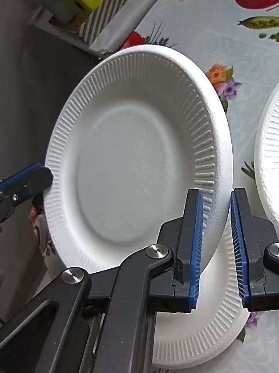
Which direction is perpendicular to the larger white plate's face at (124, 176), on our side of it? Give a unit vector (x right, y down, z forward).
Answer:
(-0.65, -0.11, -0.75)
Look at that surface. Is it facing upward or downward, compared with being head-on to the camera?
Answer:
up
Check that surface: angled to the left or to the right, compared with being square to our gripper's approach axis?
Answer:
left
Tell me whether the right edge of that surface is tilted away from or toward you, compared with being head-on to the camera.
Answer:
toward
